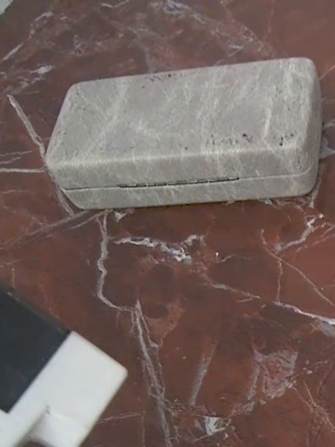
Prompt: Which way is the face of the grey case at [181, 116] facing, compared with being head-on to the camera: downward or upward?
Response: Up.

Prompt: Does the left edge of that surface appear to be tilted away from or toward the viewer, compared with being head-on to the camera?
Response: Away.

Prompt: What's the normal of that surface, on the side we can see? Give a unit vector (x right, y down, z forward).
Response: x=-0.40, y=-0.63, z=-0.67

